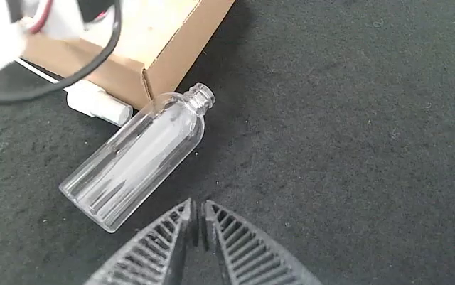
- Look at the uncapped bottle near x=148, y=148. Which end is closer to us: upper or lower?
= The lower end.
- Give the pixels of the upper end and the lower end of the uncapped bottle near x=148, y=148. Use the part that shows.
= x=208, y=88 and x=83, y=212
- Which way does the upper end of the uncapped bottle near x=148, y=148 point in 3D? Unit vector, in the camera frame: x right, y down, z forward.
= [0.59, -0.68, 0.44]
